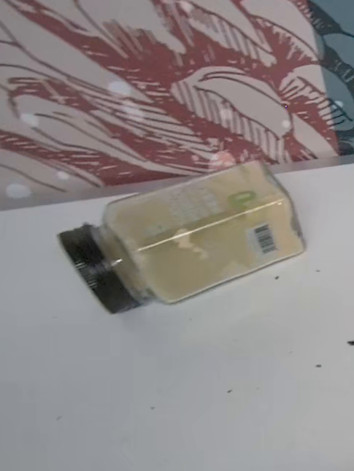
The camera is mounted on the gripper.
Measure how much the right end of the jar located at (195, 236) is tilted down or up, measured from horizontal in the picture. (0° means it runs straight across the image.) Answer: Up by 22°.
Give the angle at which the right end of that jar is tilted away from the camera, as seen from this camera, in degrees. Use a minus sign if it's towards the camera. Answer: 3
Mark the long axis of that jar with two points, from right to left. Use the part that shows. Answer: (289, 197) and (84, 281)
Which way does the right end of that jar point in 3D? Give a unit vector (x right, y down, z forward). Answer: [0.88, -0.46, 0.04]
